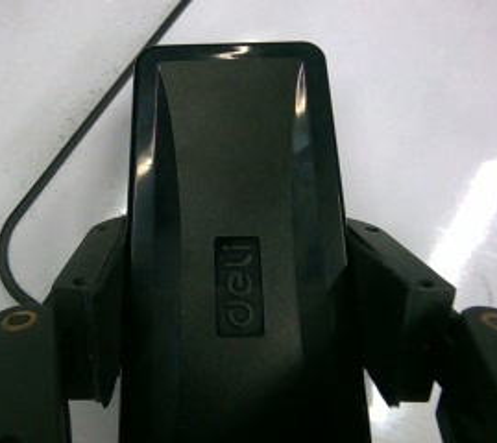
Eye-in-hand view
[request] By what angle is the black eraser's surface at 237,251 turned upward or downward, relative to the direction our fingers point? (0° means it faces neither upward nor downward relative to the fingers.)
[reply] 35 degrees up
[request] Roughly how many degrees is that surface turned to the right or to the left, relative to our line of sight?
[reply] 6 degrees right
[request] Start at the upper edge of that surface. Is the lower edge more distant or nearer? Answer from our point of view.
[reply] nearer
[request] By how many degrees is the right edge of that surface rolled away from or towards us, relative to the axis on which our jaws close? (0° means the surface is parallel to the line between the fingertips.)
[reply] 0 degrees
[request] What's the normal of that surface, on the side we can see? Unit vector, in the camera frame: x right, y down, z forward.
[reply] [0.12, -0.29, -0.95]
